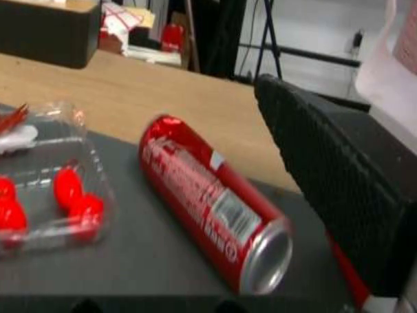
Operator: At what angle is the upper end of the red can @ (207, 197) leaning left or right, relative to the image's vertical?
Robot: 40° left
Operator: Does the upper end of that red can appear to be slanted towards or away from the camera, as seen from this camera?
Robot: Away from the camera
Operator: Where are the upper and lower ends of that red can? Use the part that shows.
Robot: (148, 125) and (278, 283)
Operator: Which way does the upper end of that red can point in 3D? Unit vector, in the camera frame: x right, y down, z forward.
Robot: [-0.63, -0.51, 0.58]
